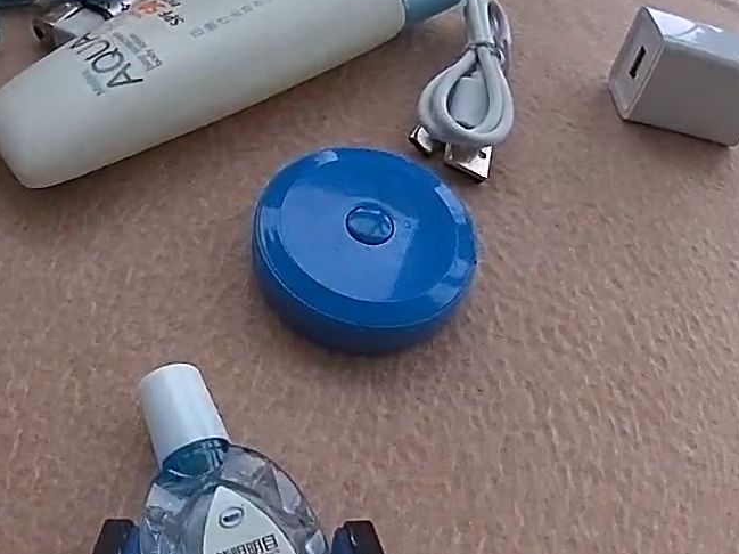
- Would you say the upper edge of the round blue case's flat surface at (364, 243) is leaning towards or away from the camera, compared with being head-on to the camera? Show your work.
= Normal (right, down, forward): x=0.17, y=-0.54, z=-0.82
Result: away from the camera
